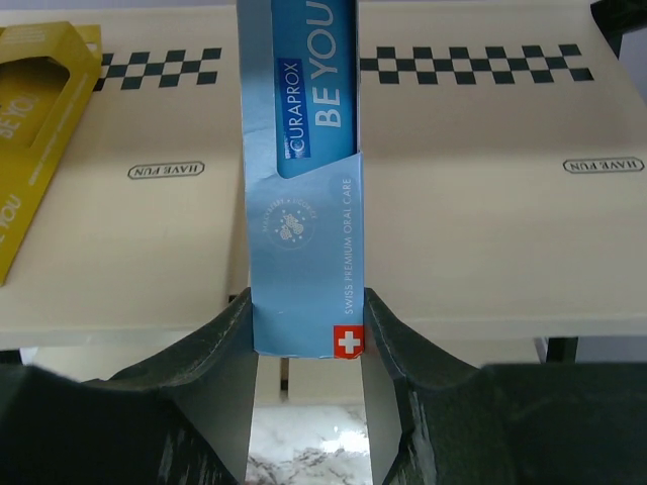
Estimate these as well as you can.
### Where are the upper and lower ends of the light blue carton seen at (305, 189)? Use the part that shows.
(294, 0) and (314, 357)

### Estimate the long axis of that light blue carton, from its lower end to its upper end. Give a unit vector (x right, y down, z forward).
(-0.05, -0.99, -0.10)

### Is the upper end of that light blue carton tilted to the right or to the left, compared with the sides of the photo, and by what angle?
3 degrees left

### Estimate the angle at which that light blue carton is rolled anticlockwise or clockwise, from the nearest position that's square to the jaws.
3 degrees anticlockwise

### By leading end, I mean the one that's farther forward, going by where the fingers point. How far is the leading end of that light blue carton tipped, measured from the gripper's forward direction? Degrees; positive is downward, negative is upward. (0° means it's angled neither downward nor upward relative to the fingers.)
-46

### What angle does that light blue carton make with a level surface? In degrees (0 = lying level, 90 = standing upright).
36 degrees

